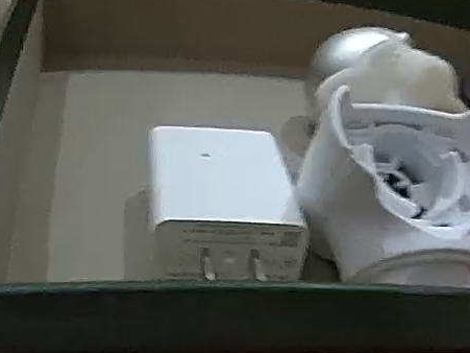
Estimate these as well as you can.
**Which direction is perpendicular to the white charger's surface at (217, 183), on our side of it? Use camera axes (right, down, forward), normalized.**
x=0.11, y=-0.83, z=-0.55

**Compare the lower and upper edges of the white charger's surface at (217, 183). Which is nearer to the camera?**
Lower

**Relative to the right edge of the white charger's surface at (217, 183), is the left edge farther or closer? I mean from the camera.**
Closer

